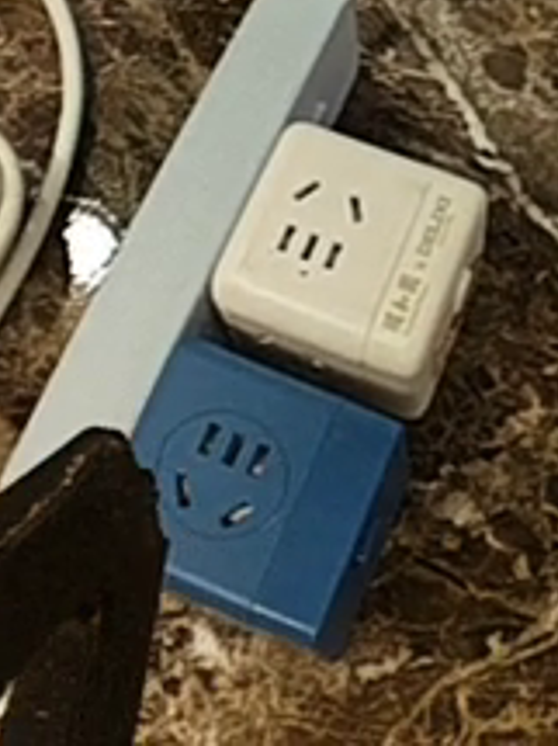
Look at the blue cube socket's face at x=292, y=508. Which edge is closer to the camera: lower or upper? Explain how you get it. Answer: Normal (right, down, forward): [-0.12, -0.33, -0.94]
Result: lower
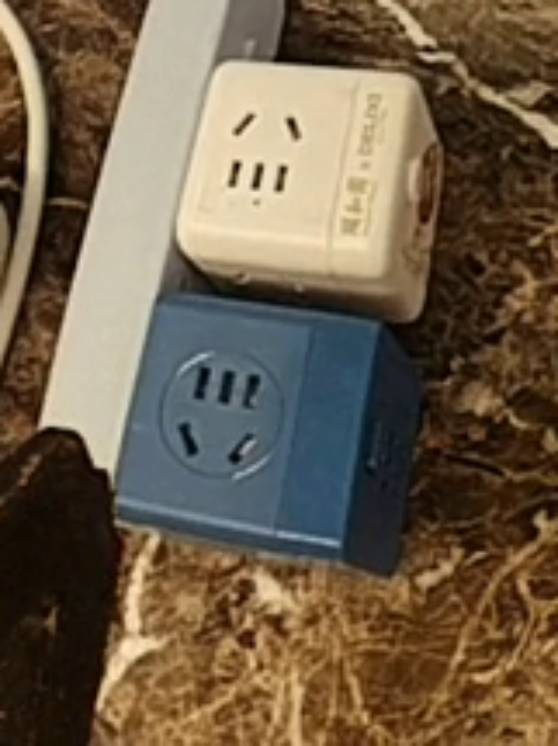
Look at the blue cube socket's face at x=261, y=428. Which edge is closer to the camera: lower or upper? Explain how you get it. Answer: Normal (right, down, forward): [-0.30, -0.25, -0.92]
Result: lower
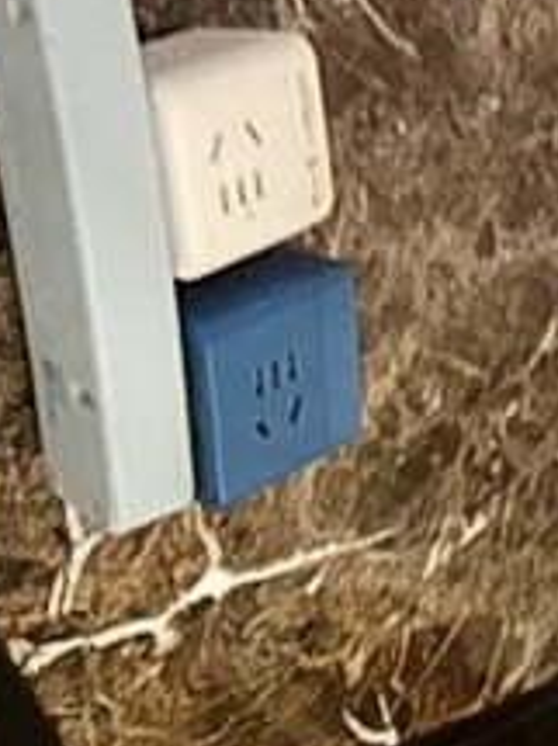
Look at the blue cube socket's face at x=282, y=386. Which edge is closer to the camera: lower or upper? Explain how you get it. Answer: Normal (right, down, forward): [0.66, 0.24, -0.71]
Result: upper
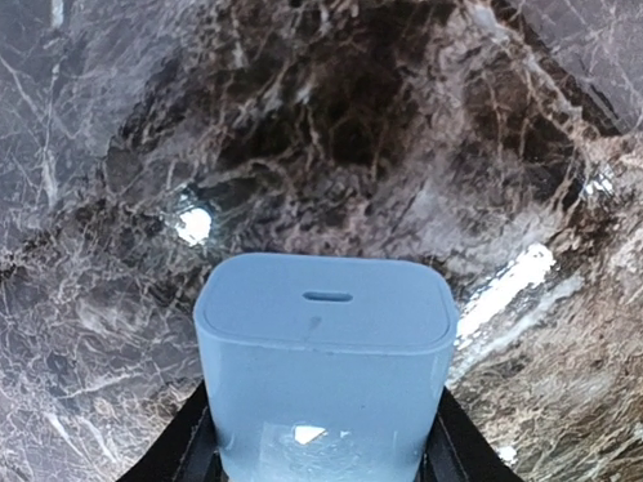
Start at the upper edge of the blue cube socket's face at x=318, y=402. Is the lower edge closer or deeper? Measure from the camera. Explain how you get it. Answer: Normal (right, down, forward): [-0.05, 0.40, -0.91]
Result: deeper
